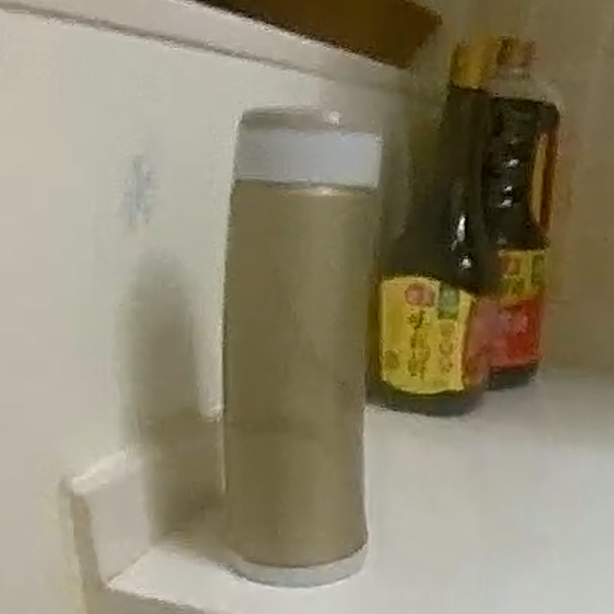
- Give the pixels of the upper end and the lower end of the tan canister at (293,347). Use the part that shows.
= (316,110) and (297,585)
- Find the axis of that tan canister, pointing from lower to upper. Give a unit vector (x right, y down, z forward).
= [0.05, -0.99, -0.13]
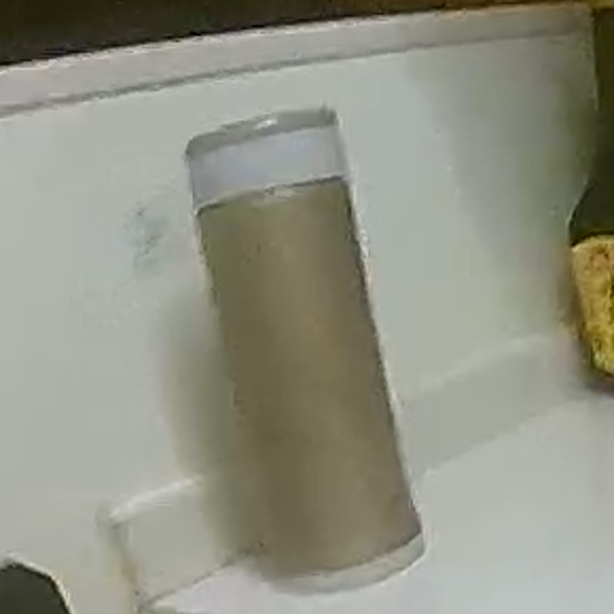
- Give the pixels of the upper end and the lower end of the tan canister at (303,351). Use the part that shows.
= (263,117) and (354,583)
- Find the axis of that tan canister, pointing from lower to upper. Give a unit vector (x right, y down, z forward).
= [-0.19, -0.98, -0.10]
